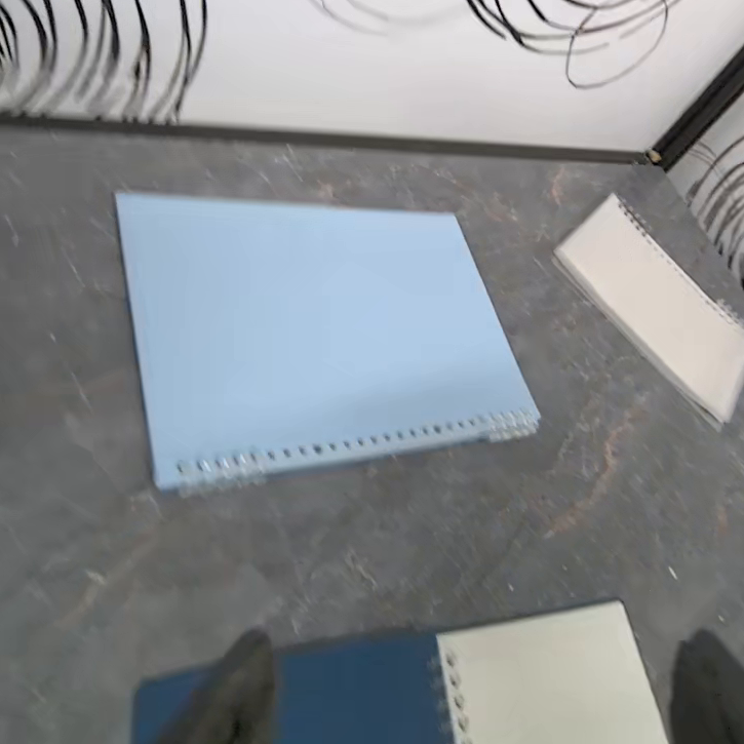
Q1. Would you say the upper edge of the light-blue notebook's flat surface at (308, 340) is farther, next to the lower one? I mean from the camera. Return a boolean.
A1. true

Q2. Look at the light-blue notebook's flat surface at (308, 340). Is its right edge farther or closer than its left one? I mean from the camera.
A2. farther

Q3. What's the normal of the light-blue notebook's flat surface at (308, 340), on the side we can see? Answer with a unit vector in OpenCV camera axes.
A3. (0.39, -0.50, -0.77)

